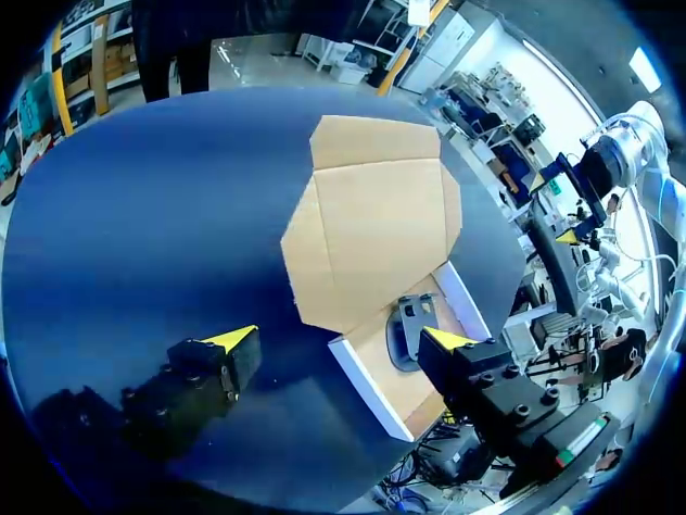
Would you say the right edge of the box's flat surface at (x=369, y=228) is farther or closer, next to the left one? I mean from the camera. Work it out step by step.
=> Normal (right, down, forward): [0.63, 0.18, -0.75]
Result: Farther
